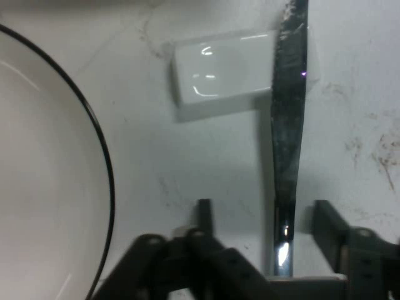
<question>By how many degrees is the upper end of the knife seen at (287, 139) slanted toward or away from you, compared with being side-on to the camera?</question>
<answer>Toward by 3°.</answer>
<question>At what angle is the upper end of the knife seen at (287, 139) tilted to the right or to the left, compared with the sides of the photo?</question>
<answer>Right by 2°.</answer>
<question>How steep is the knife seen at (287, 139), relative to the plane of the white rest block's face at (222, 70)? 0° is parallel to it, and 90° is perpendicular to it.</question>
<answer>8°.</answer>
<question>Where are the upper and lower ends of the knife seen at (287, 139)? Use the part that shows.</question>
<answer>(293, 0) and (282, 276)</answer>
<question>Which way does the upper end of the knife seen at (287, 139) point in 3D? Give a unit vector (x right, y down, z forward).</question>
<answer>(0.02, -1.00, -0.07)</answer>
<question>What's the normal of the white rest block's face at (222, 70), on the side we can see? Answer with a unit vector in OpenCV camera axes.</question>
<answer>(0.07, -0.06, -1.00)</answer>
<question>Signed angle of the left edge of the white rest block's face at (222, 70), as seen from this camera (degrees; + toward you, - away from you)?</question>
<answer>8</answer>
